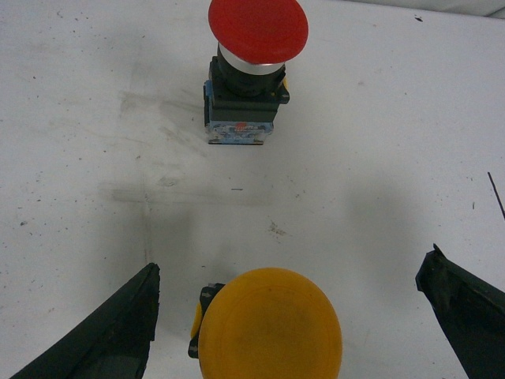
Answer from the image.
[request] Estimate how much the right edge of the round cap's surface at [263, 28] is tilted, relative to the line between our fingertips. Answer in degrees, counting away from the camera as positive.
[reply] 11
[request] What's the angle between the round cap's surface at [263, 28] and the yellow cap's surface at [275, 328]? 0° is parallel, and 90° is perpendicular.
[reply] 8 degrees
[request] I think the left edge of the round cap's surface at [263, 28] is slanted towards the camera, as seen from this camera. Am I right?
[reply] Yes
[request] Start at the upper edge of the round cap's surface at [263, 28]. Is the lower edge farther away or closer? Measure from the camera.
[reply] Closer
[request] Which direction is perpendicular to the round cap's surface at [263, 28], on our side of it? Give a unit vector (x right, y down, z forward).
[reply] [0.20, -0.27, -0.94]
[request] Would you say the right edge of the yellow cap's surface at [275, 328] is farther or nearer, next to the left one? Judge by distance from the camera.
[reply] Farther
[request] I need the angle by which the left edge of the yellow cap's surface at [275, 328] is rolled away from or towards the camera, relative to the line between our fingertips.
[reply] Towards the camera by 8 degrees
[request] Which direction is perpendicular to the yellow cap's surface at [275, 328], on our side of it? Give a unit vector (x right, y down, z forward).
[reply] [0.15, -0.40, -0.90]
